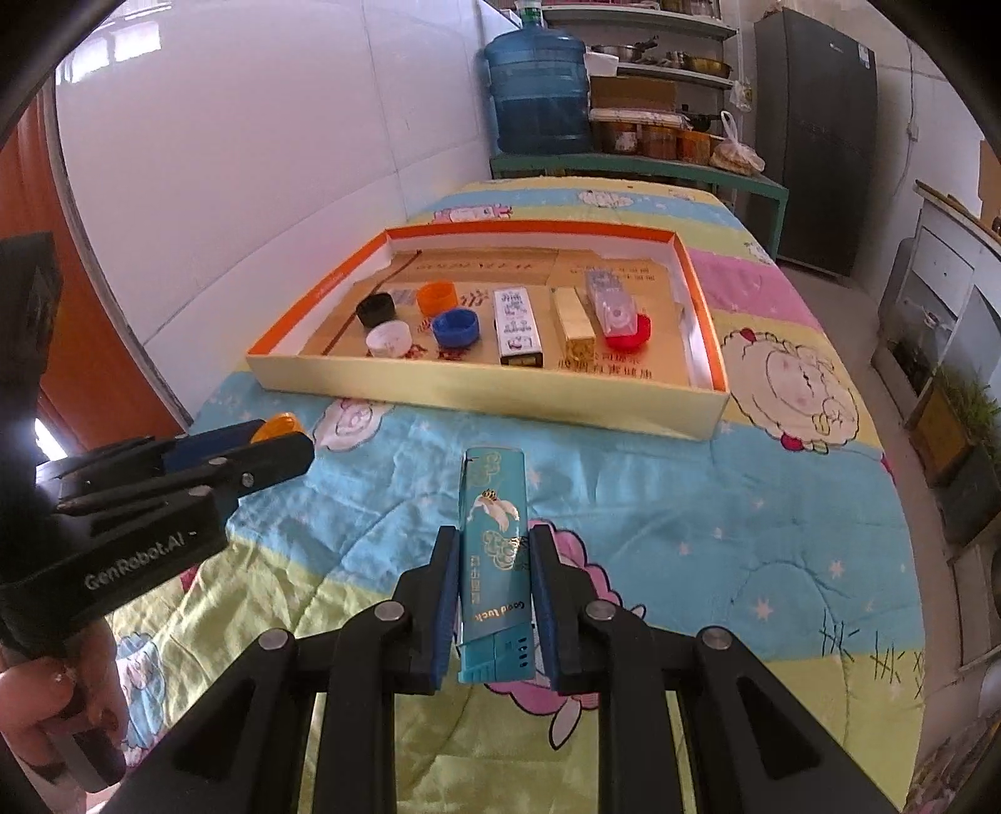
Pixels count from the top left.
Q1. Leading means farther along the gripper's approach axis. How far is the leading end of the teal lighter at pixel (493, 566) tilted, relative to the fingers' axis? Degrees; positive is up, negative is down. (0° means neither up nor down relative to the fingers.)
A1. 41

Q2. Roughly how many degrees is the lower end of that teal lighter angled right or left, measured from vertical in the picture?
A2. Right by 2°

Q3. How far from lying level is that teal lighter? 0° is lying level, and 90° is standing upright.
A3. 7°

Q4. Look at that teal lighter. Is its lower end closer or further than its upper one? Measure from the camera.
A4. Closer

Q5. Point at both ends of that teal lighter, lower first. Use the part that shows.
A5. (498, 682) and (488, 447)

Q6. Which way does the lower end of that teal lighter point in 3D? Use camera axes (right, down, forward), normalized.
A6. [0.05, 0.78, -0.62]

